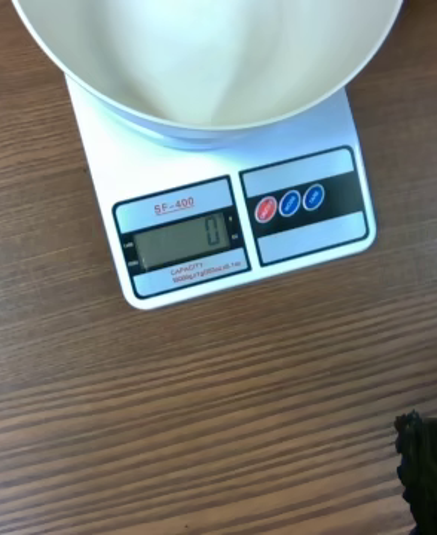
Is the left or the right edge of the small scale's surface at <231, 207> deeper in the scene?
Right

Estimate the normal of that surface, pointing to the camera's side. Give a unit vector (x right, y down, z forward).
x=0.17, y=0.09, z=-0.98

